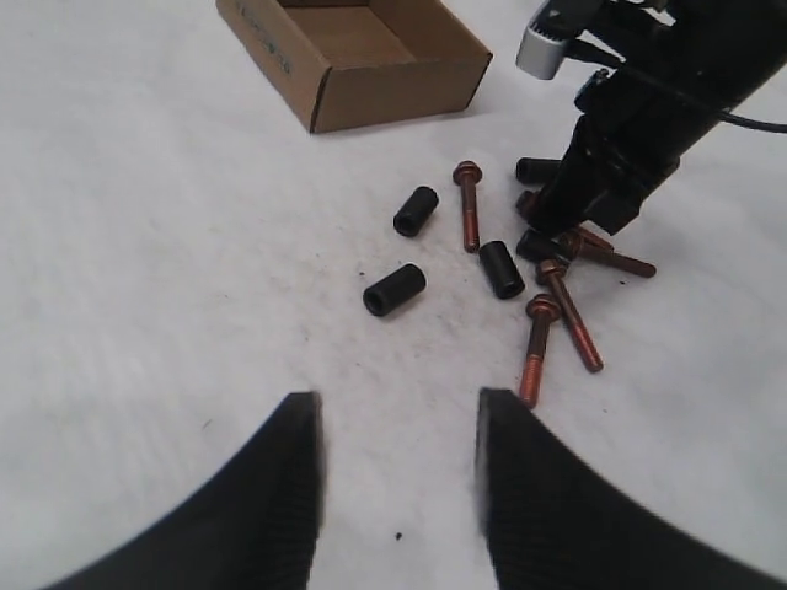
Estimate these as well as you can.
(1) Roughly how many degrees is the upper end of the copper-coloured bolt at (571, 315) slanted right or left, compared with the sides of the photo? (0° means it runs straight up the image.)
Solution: 26 degrees left.
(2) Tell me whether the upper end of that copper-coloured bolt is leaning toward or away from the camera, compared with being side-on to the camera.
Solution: Away.
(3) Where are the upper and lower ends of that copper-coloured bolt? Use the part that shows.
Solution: (545, 260) and (598, 371)
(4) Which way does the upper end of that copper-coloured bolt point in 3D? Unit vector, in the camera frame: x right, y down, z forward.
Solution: x=-0.23, y=-0.81, z=0.53
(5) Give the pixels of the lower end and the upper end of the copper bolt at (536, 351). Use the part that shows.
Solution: (526, 407) and (547, 295)
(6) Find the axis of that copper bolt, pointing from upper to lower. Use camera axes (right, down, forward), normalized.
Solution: x=-0.30, y=0.72, z=-0.62
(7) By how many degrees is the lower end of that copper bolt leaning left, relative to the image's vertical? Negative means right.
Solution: 11
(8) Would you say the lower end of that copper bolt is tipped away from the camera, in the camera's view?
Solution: No.
